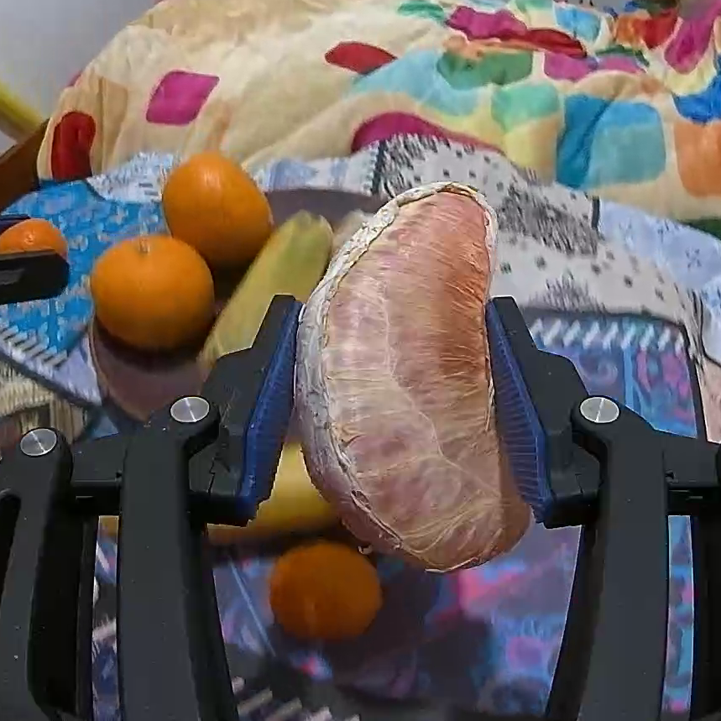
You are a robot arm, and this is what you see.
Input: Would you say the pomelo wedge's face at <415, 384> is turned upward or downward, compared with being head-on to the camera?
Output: up
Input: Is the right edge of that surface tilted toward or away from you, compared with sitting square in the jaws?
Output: away
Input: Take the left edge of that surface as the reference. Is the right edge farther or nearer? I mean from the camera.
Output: farther
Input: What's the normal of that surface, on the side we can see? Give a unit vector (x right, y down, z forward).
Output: (0.24, -0.27, -0.93)
